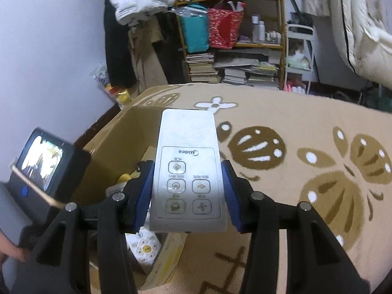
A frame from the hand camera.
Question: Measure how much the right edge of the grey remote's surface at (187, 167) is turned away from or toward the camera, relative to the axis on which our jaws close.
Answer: away by 4 degrees

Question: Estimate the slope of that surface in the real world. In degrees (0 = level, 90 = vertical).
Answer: 15 degrees

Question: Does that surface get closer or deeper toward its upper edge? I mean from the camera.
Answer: deeper

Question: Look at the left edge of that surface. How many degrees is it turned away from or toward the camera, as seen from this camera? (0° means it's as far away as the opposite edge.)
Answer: toward by 4 degrees

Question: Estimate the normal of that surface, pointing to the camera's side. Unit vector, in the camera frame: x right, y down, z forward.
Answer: (0.10, -0.57, -0.81)

